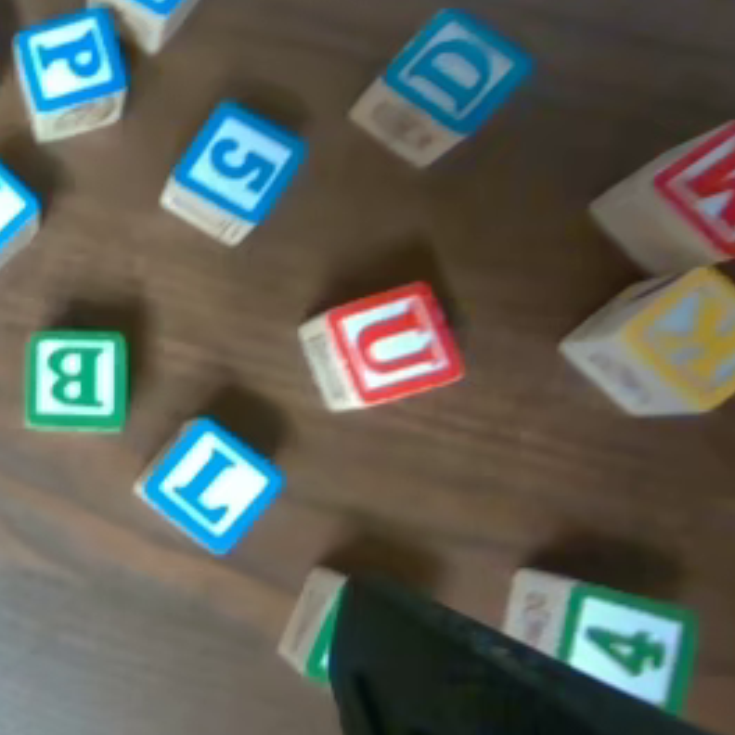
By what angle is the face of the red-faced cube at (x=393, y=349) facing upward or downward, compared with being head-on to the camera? 4 deg up
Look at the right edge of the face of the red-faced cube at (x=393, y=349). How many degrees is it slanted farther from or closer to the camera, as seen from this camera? 17 deg farther
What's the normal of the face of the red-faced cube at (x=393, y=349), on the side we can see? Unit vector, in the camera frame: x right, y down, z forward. x=0.28, y=-0.06, z=-0.96
